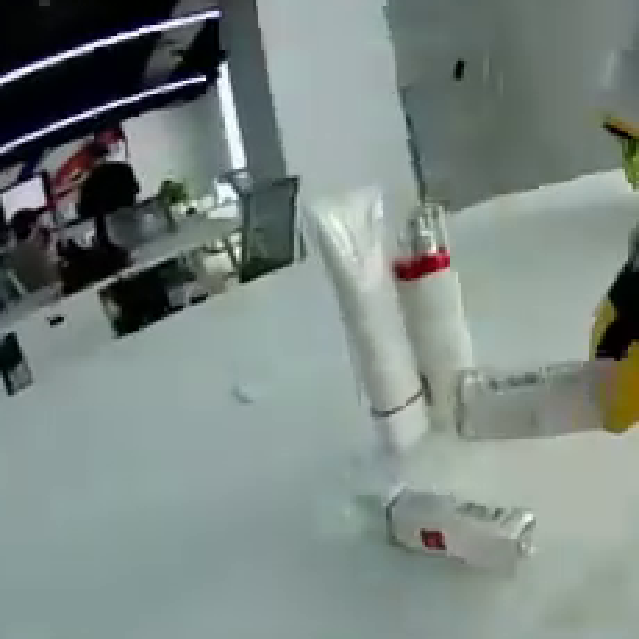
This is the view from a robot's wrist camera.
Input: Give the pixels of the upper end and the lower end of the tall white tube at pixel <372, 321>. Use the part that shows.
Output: <339, 194> and <410, 447>
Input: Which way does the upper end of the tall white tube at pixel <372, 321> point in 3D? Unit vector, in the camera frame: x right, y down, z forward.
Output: x=-0.30, y=-0.92, z=-0.24
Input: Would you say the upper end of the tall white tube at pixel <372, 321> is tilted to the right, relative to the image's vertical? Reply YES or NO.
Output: NO
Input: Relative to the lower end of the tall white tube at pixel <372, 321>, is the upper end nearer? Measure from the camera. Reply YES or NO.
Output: YES
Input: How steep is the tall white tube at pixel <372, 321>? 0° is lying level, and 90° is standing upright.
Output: 88°.
